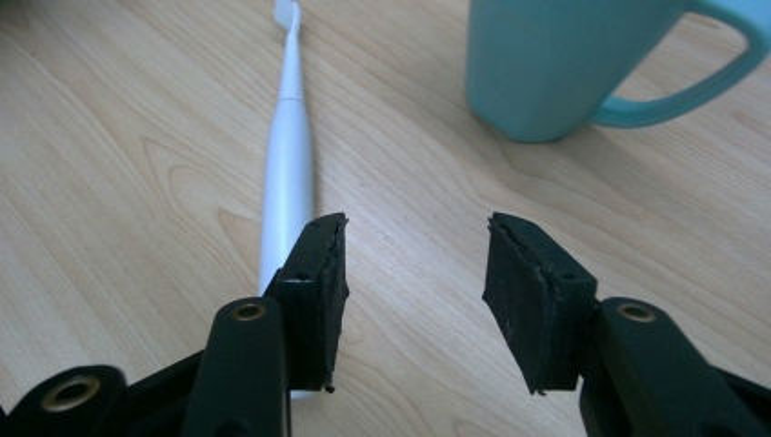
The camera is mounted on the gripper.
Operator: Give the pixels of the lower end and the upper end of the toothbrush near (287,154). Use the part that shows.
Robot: (279,294) and (297,1)
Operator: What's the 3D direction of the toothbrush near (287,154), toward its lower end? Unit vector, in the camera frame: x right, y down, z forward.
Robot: (0.05, 0.91, -0.41)
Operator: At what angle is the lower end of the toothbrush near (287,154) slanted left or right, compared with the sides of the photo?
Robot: left by 3 degrees
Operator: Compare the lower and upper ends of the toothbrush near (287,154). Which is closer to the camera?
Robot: lower
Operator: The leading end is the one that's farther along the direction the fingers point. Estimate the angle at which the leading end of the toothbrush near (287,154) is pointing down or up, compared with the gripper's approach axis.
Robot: up by 48 degrees
